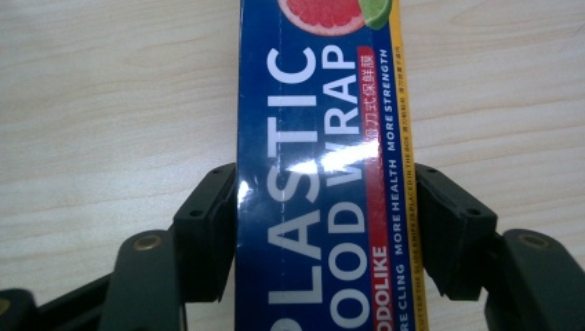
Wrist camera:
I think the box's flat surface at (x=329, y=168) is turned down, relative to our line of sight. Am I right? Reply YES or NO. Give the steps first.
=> Normal (right, down, forward): (0.04, -0.17, -0.99)
Result: NO
